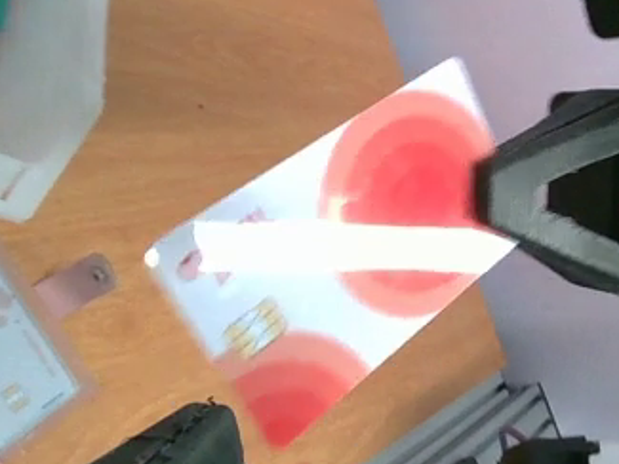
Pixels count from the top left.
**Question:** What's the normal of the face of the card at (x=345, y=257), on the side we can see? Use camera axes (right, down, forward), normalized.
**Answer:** (0.49, 0.11, -0.86)

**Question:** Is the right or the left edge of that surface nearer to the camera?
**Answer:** the left edge

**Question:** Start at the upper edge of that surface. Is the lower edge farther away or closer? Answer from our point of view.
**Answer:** farther away

